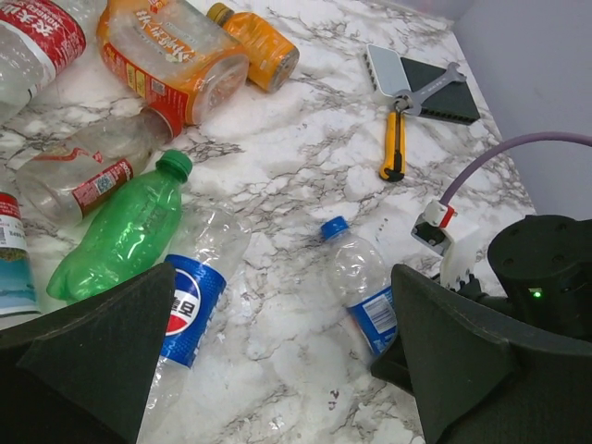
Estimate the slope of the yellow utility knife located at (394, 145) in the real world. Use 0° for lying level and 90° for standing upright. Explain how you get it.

Ends: upper (396, 107); lower (393, 181)
Axis, lower to upper (right, down, forward): x=0.18, y=-0.85, z=0.50
Up: x=0.43, y=-0.36, z=-0.83
Result: 2°

